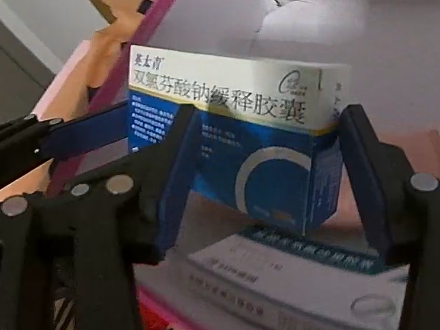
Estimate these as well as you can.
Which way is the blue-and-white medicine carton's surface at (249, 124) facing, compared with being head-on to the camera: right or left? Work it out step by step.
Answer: Normal (right, down, forward): (-0.67, 0.17, -0.73)
Result: Left.
